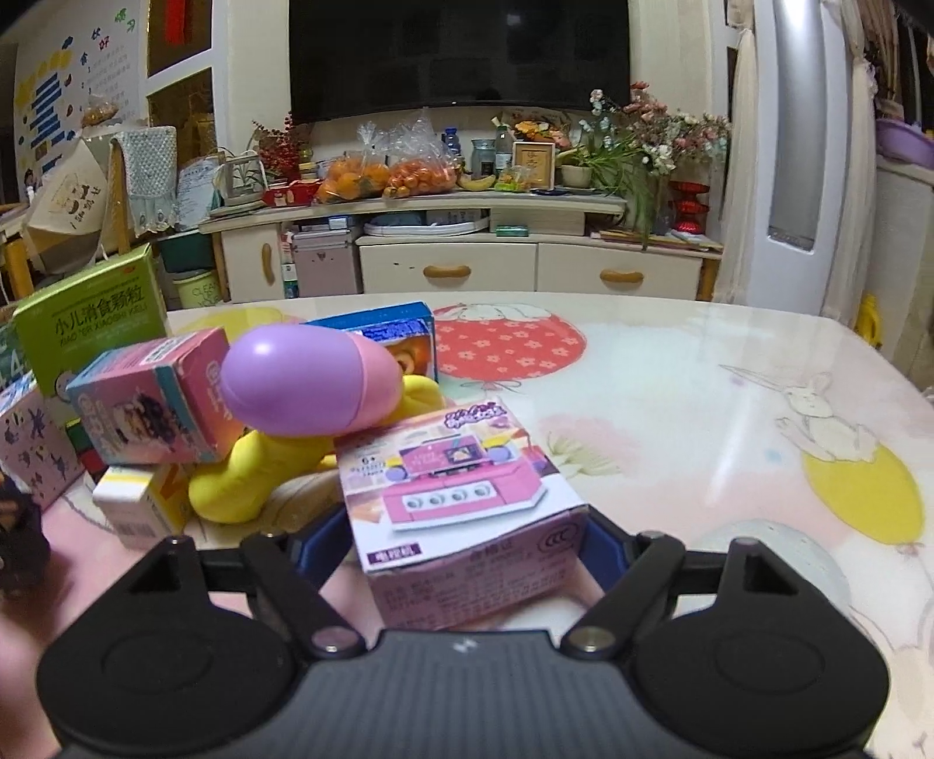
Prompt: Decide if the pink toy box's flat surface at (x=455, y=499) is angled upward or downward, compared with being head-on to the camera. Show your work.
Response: Normal (right, down, forward): x=0.01, y=-0.87, z=-0.50
Result: Upward

